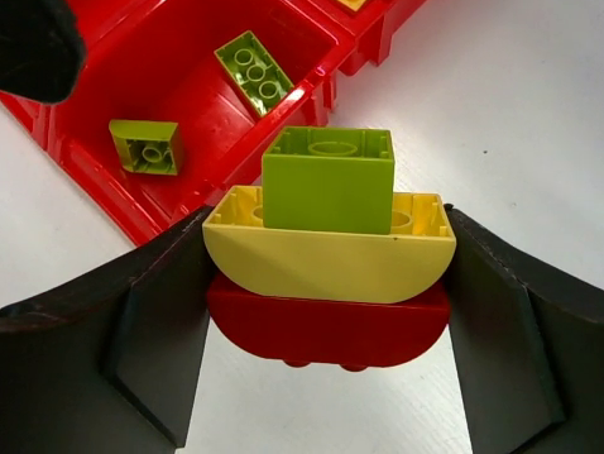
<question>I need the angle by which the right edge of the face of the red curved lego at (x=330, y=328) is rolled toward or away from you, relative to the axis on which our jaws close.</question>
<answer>toward me by 3 deg</answer>
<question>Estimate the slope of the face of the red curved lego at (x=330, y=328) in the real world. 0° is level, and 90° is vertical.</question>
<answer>38 deg</answer>
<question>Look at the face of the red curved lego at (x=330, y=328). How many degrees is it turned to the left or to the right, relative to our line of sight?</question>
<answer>to the left by 5 deg</answer>
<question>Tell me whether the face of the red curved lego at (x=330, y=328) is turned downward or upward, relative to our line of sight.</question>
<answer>downward</answer>
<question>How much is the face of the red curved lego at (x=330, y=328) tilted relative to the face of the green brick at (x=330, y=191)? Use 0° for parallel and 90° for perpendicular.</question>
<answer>1 deg</answer>
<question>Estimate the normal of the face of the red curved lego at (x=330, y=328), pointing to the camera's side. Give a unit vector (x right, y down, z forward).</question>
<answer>[-0.12, 0.47, -0.88]</answer>
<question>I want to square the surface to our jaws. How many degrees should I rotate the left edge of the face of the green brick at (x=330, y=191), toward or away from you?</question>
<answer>turn it toward me by 4 deg</answer>
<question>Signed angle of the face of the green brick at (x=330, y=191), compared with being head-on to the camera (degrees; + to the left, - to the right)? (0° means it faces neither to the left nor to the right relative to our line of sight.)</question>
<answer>5</answer>
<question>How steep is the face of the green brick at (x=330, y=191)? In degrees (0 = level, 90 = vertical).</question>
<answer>38 deg</answer>
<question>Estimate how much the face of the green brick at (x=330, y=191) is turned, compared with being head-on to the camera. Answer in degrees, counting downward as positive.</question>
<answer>24</answer>
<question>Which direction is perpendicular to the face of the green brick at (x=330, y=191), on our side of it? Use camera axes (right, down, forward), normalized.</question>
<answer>[-0.13, 0.47, -0.88]</answer>
